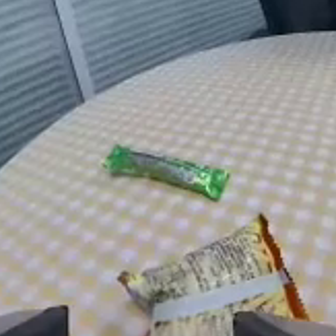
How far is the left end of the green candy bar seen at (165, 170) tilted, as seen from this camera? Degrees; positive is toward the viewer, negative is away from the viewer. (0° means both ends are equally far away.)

-22

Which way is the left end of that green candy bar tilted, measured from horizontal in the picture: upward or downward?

up

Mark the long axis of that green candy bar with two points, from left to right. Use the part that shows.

(105, 156) and (226, 184)

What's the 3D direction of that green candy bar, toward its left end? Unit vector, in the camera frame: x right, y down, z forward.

x=-0.91, y=-0.20, z=0.35

